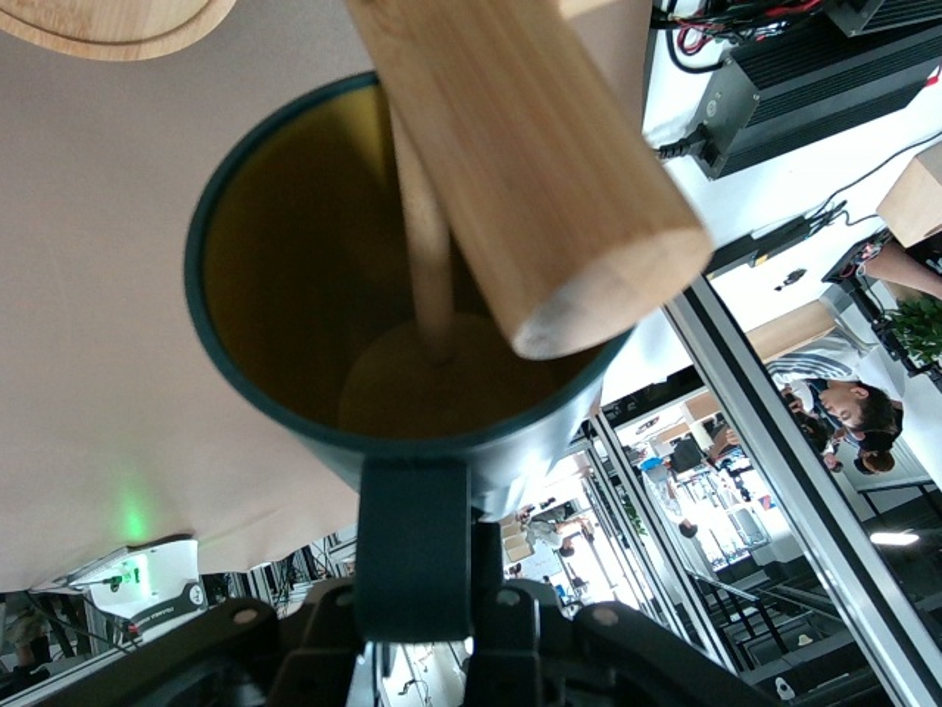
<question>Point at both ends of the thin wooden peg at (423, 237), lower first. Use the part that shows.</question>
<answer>(444, 360) and (401, 102)</answer>
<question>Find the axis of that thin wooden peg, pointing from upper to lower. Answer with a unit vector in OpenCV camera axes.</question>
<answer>(0.03, 0.46, 0.89)</answer>
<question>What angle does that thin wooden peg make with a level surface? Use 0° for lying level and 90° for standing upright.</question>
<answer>5 deg</answer>
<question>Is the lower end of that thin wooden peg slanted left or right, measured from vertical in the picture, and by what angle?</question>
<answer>right by 10 deg</answer>
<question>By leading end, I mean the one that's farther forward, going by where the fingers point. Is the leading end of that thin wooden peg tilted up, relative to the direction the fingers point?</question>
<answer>no</answer>
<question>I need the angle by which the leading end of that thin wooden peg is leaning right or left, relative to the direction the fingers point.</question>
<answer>right by 1 deg</answer>
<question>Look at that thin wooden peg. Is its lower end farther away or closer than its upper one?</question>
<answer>farther away</answer>
